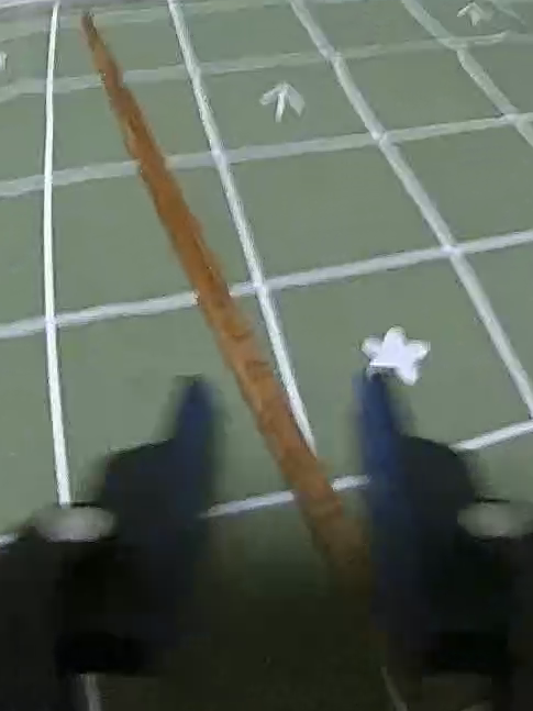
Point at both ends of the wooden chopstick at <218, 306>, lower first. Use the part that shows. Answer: <365, 591> and <84, 14>
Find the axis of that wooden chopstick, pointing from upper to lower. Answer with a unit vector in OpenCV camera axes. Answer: (0.39, 0.76, -0.52)
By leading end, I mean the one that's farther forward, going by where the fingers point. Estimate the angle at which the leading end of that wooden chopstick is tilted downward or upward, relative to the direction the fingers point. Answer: upward by 30 degrees
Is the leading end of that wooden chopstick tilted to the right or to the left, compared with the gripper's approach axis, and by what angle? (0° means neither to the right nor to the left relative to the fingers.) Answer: to the left by 27 degrees
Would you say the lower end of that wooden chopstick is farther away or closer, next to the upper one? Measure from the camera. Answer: closer
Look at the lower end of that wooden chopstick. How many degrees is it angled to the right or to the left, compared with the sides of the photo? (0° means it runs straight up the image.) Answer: to the right by 26 degrees
